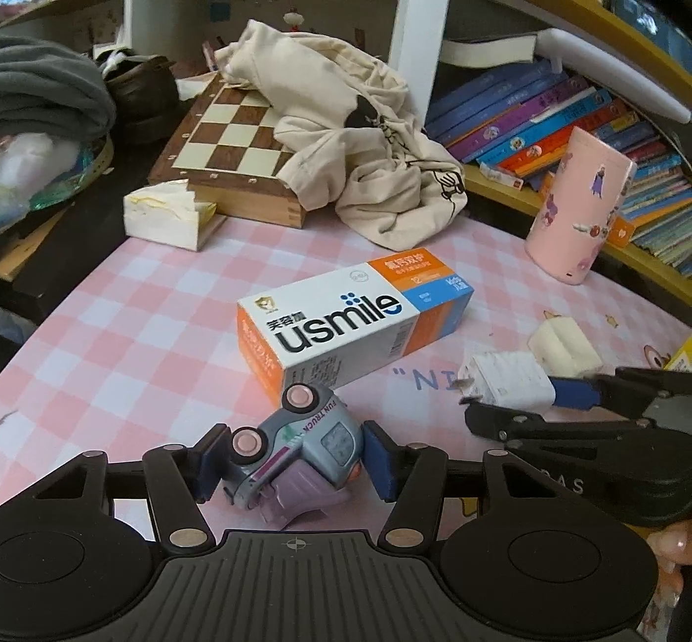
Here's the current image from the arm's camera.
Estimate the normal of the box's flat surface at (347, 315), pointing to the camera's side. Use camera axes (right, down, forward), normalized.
[0.19, -0.70, -0.69]
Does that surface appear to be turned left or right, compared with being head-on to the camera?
Right
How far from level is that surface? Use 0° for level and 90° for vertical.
0°
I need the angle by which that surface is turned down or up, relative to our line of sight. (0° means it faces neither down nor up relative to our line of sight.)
Up by 47°
